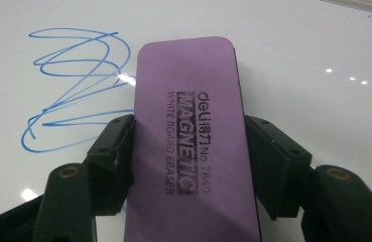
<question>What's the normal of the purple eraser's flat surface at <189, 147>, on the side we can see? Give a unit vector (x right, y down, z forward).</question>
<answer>x=-0.05, y=-0.34, z=-0.94</answer>
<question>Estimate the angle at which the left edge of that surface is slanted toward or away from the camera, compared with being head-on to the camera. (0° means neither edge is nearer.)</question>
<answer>2 deg away</answer>
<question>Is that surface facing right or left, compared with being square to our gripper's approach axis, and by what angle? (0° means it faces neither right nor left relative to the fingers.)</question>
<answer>10 deg left</answer>
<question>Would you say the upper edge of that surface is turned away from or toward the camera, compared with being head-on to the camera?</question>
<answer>Away</answer>
